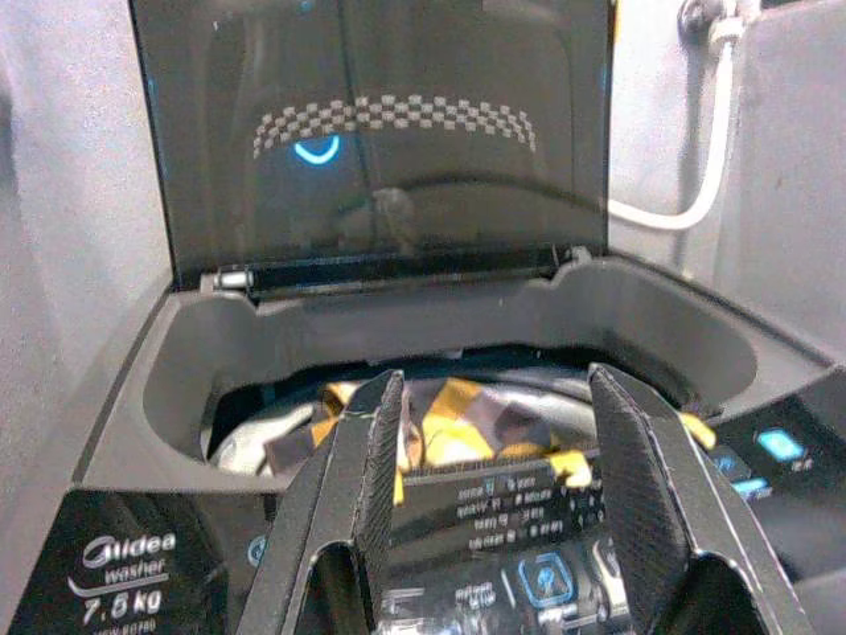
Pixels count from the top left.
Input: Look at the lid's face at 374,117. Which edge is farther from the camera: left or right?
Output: the right edge
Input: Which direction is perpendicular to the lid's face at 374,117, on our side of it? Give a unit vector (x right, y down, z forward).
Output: x=0.27, y=0.37, z=-0.89
